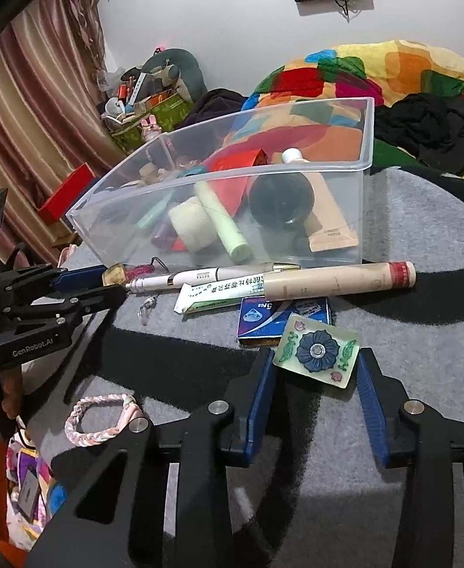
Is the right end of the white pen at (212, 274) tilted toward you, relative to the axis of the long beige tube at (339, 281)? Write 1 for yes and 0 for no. 1
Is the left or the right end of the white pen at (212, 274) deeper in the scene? the left end
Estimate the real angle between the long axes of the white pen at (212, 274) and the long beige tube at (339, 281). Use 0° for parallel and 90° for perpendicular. 11°
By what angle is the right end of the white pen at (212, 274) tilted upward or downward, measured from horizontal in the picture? 8° upward
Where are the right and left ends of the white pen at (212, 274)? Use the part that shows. (299, 263) and (125, 288)
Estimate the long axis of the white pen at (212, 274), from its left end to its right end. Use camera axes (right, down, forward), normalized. [0.90, -0.11, -0.41]
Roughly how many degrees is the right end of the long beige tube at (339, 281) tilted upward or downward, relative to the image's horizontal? 6° upward
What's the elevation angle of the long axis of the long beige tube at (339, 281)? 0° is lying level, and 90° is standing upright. 7°
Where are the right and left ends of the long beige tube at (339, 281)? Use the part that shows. (415, 273) and (263, 289)
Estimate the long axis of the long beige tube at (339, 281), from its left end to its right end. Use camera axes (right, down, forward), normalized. [0.97, -0.11, -0.23]
